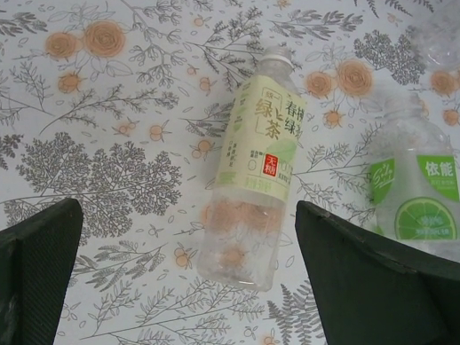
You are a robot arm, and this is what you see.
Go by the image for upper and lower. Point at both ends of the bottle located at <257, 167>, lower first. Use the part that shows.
<230, 285> and <284, 47>
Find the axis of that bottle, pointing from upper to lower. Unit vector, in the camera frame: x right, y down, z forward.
x=-0.23, y=0.95, z=-0.21
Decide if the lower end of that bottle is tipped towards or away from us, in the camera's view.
towards
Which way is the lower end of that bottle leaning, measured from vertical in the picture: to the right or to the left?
left
